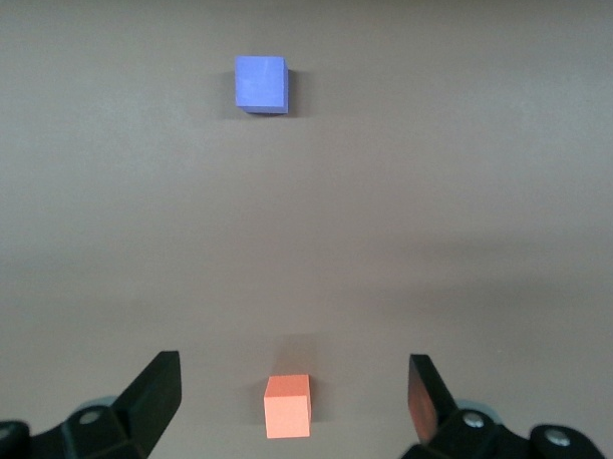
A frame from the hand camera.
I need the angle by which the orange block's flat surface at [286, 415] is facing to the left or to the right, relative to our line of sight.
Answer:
6° left
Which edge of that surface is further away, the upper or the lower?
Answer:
Lower
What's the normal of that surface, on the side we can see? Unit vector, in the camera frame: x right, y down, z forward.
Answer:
(-0.05, 0.11, -0.99)
